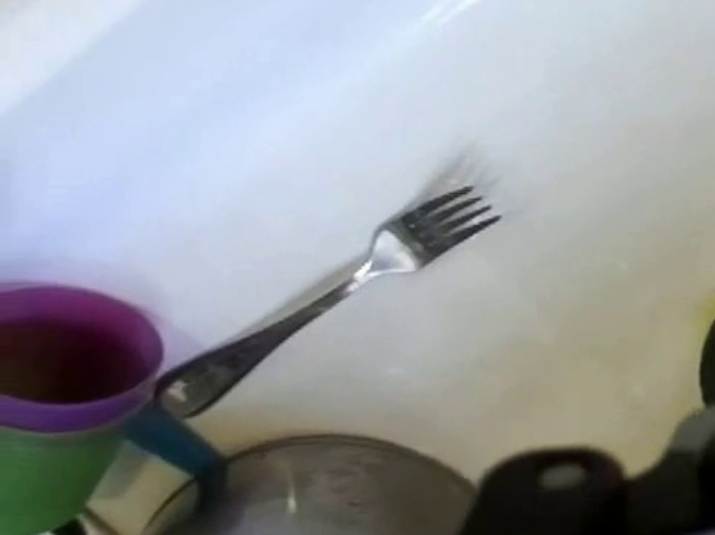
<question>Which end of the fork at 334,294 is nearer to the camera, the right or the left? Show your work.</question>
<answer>Ends: left 163,406; right 483,195
Axis, right to left (right, down, forward): (-0.69, 0.52, 0.50)
Result: right</answer>
